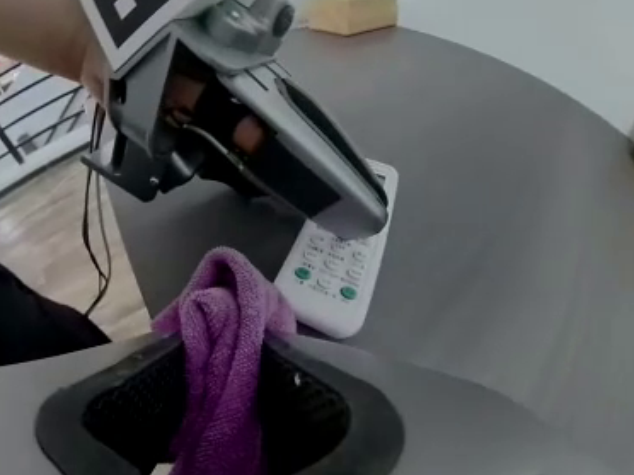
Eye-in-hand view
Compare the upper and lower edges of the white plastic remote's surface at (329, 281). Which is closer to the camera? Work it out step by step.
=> Normal (right, down, forward): x=0.14, y=-0.53, z=-0.84
Result: the lower edge
